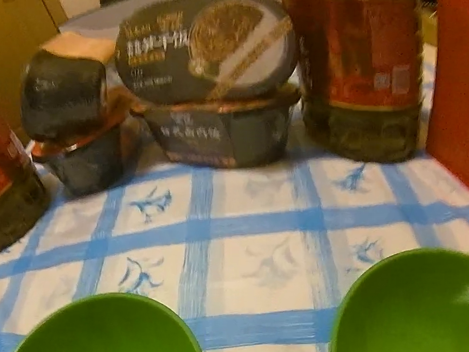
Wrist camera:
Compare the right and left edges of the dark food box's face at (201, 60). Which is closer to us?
right
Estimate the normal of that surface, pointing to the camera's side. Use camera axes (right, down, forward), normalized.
[-0.37, 0.24, -0.90]
